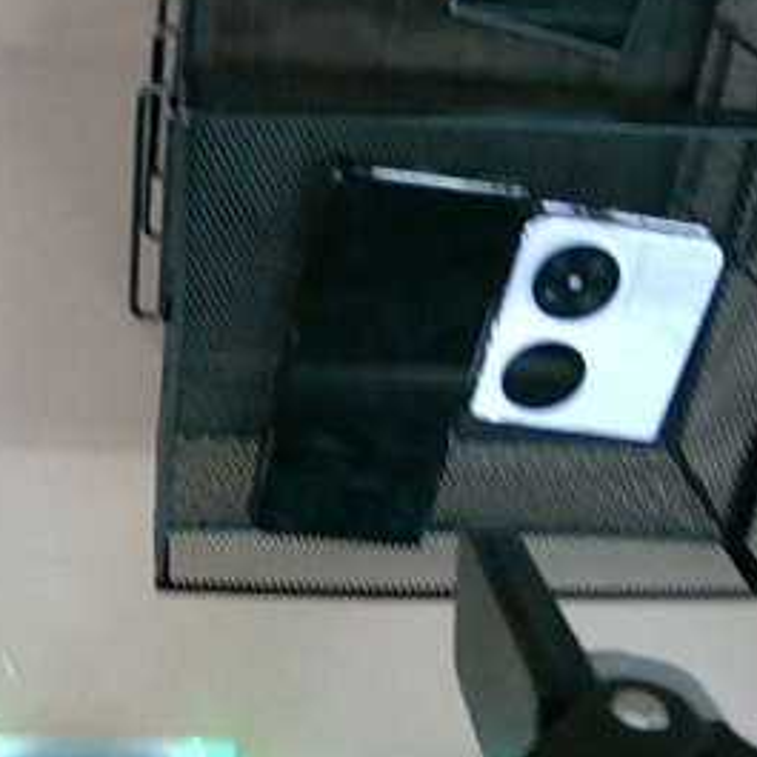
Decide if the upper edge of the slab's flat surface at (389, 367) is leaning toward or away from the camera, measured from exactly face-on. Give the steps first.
Normal (right, down, forward): (0.15, 0.56, -0.81)
Result: Toward

